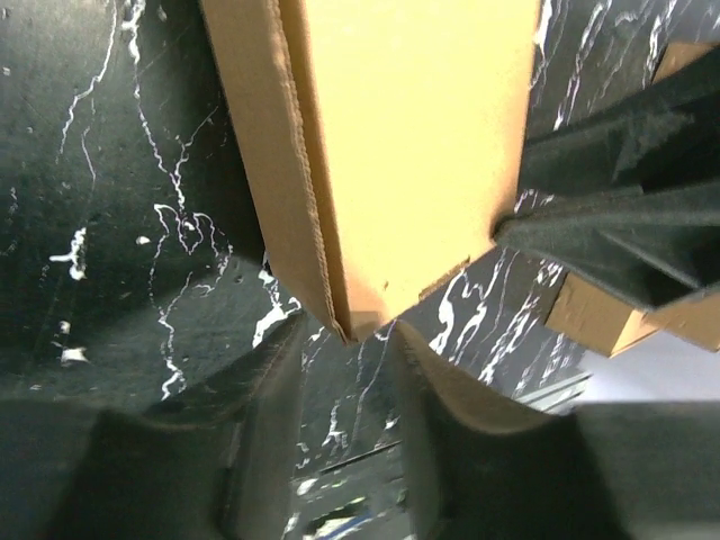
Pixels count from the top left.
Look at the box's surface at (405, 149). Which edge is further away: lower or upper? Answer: The lower edge
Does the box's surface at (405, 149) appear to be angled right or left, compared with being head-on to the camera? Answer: Right
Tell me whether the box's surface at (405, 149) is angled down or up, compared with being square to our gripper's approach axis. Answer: Up
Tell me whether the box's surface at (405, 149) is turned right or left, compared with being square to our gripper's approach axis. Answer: Right
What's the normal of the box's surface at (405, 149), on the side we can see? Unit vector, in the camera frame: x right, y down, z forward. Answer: [0.66, 0.39, -0.64]
